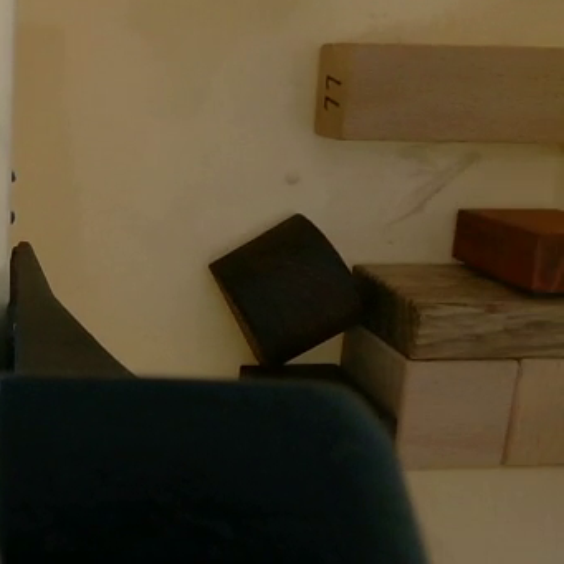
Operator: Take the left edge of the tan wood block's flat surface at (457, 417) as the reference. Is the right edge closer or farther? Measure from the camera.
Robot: farther
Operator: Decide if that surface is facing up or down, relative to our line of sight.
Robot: down
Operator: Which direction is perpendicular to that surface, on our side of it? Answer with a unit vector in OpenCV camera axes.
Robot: (0.27, 0.29, -0.92)
